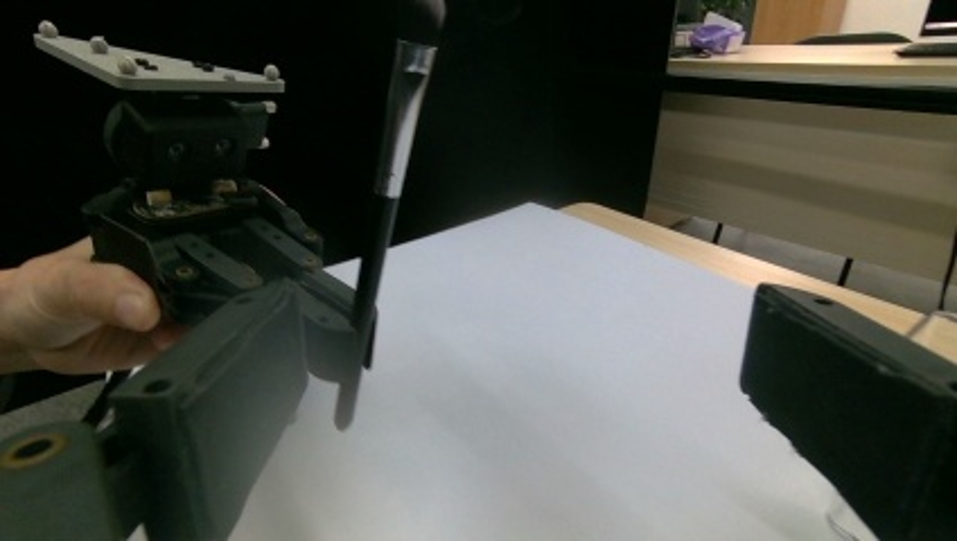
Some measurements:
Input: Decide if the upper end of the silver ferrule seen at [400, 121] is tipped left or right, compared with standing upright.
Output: right
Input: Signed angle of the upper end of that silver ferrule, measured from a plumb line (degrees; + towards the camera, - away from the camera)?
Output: 2
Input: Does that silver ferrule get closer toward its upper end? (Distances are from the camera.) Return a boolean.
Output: true
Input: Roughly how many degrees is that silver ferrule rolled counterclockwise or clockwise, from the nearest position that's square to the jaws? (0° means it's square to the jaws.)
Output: clockwise by 15 degrees
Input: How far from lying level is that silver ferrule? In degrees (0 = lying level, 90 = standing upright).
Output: 71 degrees
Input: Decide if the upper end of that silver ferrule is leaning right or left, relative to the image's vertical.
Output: right
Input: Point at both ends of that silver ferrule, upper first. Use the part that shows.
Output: [416, 41] and [385, 196]
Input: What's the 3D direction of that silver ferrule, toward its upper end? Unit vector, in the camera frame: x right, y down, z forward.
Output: (0.26, -0.86, -0.43)
